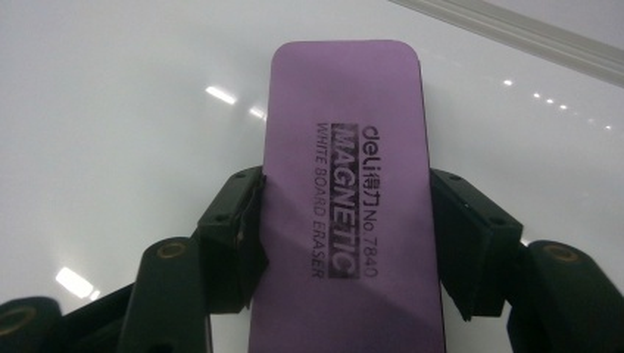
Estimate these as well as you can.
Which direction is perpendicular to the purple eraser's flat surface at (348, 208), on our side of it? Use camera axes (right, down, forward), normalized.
[-0.08, -0.29, -0.95]
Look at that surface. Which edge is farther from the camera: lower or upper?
upper
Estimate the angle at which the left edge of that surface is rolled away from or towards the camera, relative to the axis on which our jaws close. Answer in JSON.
{"direction": "away", "degrees": 5}
